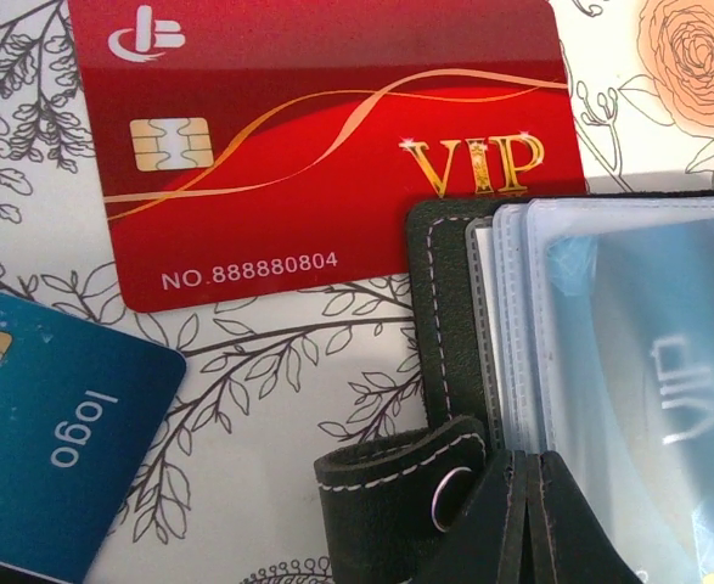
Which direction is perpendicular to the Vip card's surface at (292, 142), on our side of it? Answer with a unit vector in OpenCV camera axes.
(0.09, -0.07, -0.99)

